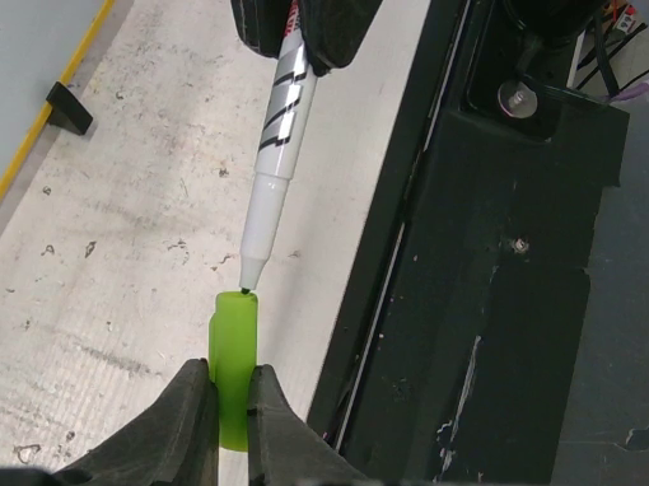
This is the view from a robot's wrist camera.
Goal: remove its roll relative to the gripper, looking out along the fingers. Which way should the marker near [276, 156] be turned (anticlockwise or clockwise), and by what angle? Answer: Turn it 14 degrees anticlockwise.
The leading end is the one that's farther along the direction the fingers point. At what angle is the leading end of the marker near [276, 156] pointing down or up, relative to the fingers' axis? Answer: 57 degrees up.
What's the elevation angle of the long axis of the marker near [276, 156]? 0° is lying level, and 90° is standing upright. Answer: 29 degrees.
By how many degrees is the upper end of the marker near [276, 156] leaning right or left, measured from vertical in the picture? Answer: 12 degrees right.
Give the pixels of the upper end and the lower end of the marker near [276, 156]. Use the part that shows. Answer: [308, 3] and [247, 291]
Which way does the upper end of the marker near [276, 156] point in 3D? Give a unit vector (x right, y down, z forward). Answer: [0.23, -0.96, -0.15]
